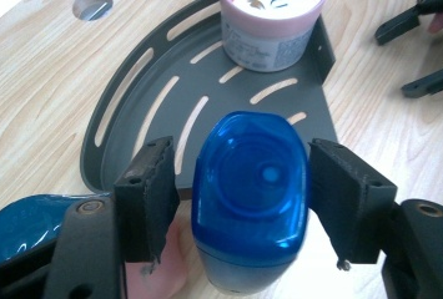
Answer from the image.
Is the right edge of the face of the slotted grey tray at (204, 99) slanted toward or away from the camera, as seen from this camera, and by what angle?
5 degrees toward the camera
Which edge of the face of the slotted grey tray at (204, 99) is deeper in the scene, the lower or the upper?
the upper edge
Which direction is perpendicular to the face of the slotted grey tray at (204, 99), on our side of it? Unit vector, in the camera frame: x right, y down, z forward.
x=-0.01, y=-0.36, z=-0.93
